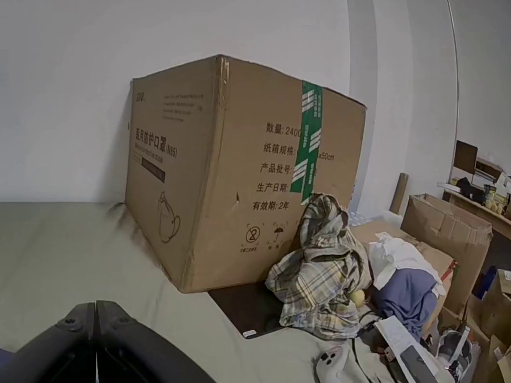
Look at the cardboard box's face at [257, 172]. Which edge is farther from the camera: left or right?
Right.
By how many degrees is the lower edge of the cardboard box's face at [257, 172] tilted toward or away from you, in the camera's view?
18 degrees away.
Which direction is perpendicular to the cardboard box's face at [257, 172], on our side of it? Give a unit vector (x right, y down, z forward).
[0.61, 0.30, -0.73]
